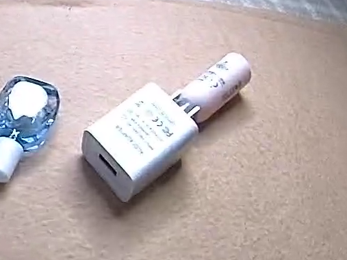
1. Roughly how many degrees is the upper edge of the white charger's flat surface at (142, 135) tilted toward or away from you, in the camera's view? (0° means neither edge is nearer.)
away by 34°
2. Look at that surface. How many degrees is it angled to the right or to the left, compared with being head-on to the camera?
right by 13°
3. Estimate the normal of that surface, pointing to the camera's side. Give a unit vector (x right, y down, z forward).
(0.25, -0.56, -0.79)
